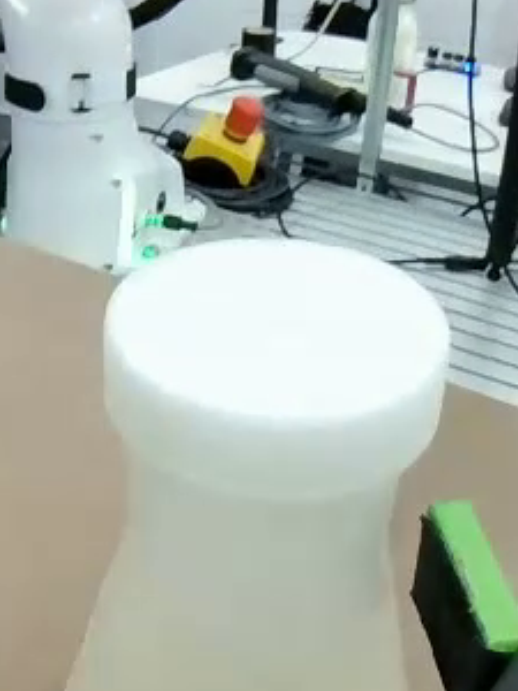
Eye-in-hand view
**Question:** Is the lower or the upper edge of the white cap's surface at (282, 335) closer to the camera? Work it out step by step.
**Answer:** Normal (right, down, forward): x=0.06, y=-0.82, z=-0.57
Result: lower

